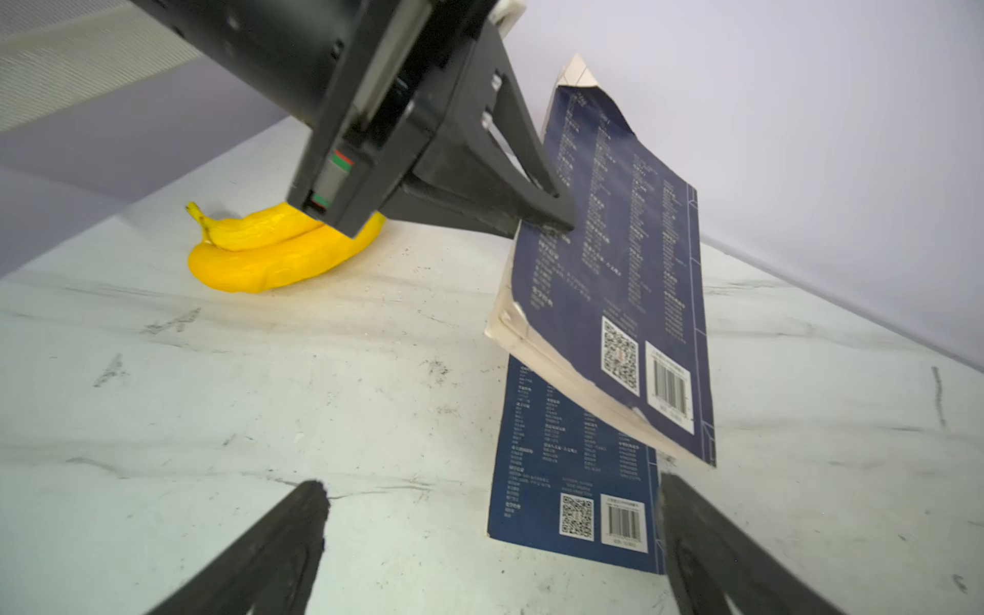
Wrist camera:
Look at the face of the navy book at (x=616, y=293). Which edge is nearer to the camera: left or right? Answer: the left edge
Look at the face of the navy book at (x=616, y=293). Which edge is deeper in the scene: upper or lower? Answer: the upper edge
